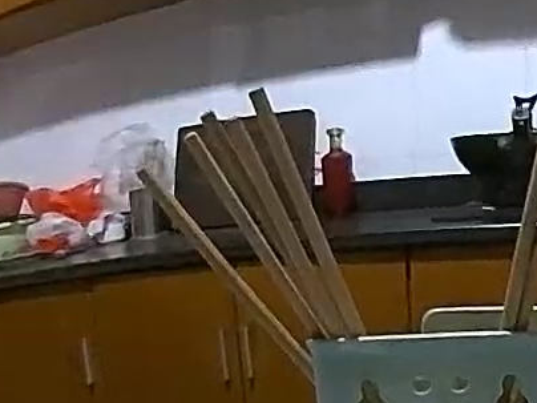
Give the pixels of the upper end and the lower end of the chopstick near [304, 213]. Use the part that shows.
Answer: [252, 90] and [359, 337]
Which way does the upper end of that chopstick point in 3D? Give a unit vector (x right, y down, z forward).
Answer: [-0.42, -0.89, -0.17]
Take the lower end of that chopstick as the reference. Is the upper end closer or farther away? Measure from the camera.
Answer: Closer
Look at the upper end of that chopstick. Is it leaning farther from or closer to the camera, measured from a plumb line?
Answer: Closer to the camera
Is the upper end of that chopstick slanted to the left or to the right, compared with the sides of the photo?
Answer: To the left
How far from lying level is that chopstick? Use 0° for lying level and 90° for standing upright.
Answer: 67 degrees
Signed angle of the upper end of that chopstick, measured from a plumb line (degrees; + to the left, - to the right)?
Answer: 21
